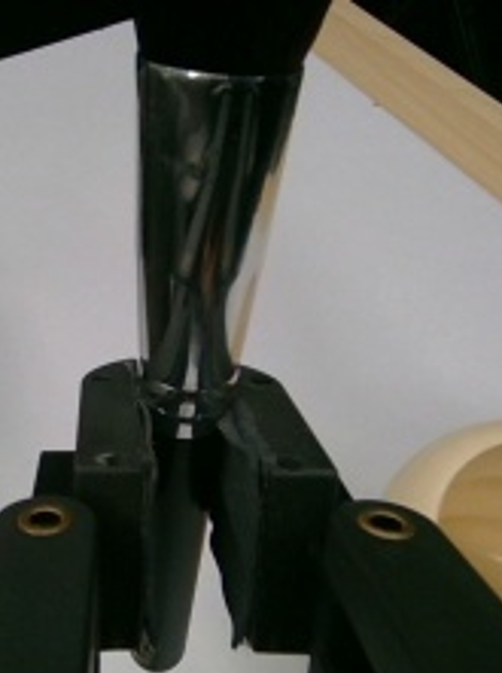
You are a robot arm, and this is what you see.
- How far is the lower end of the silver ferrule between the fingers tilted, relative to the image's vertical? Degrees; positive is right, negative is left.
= -5
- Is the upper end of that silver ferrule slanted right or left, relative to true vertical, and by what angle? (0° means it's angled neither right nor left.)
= Right by 4 deg.
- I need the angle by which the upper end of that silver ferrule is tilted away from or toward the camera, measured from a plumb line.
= Away by 14 deg.
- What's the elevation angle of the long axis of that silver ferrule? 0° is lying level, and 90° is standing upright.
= 75 deg.
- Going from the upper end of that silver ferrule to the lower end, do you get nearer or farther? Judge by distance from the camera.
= Farther.
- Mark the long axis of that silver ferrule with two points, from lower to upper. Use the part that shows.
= (x=183, y=436) and (x=218, y=62)
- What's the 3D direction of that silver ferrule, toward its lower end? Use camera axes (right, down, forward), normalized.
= [-0.13, 0.79, 0.60]
